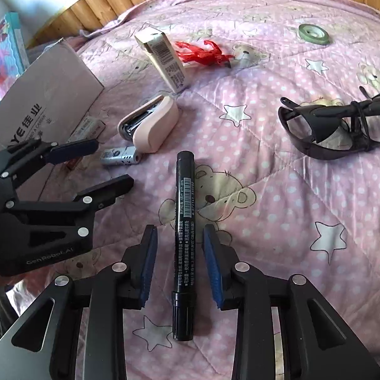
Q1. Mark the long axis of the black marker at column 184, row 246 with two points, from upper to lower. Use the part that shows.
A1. column 185, row 151 and column 183, row 340

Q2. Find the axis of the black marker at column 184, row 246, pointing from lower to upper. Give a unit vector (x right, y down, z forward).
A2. x=-0.01, y=-0.92, z=0.40

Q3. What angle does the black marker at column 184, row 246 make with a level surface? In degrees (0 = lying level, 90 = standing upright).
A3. 0 degrees.

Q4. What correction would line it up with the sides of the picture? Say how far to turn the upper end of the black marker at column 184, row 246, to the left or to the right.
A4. Turn it 1 degree left.

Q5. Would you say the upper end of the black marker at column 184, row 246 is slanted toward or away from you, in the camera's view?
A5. Away.

